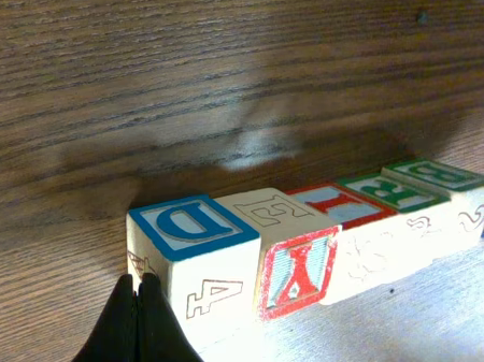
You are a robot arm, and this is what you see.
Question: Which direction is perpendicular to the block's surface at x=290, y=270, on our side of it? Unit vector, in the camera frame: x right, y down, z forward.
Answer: x=0.60, y=0.33, z=-0.72

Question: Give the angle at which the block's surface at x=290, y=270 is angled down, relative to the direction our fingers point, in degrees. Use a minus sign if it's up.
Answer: -7

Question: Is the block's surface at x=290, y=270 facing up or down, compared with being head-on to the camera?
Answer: Down

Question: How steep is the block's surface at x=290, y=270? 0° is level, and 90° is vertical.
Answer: 2 degrees

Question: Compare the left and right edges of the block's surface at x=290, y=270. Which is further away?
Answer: The right edge

